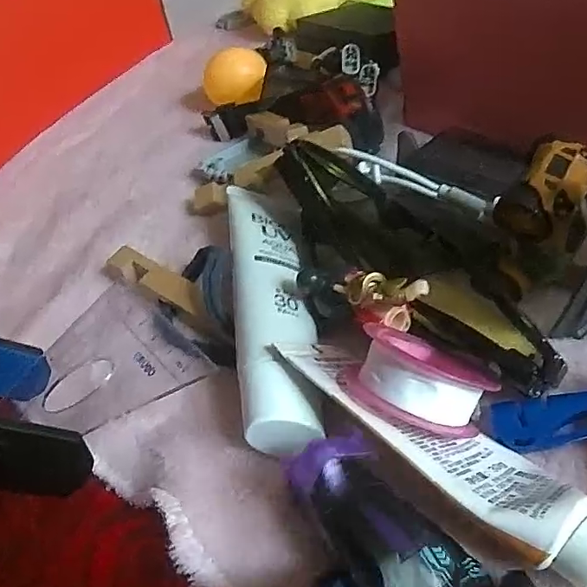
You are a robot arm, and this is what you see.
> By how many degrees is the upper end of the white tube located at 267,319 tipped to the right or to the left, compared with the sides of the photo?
5 degrees to the left
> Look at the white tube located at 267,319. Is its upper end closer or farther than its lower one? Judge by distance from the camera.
Farther
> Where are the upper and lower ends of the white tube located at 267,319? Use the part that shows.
257,183 and 281,457
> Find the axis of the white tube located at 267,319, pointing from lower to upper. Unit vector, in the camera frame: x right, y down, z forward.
x=-0.09, y=-0.64, z=0.76
